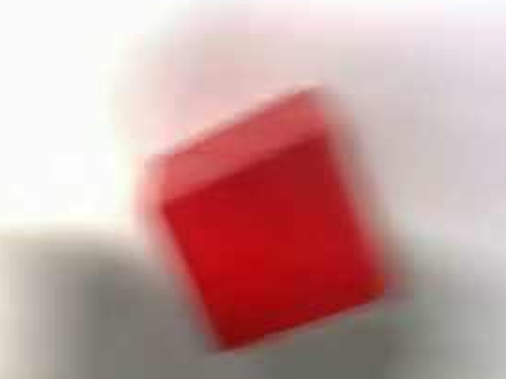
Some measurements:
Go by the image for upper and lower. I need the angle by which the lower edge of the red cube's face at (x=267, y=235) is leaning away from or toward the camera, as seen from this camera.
away from the camera by 20°
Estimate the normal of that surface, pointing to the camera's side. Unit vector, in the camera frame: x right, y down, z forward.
(0.07, 0.28, -0.96)
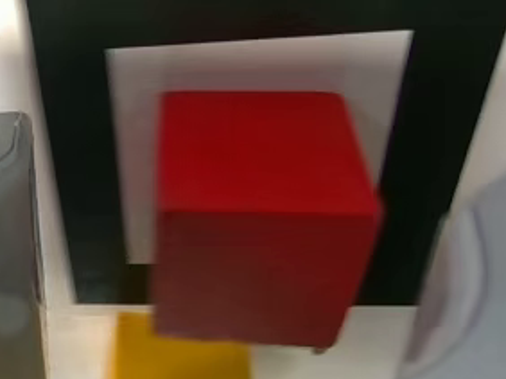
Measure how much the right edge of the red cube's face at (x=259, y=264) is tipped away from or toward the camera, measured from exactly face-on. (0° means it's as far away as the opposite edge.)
away from the camera by 8°
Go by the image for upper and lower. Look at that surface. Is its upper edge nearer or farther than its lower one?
nearer
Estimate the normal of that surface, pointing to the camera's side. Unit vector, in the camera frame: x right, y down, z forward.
(0.10, 0.63, -0.77)
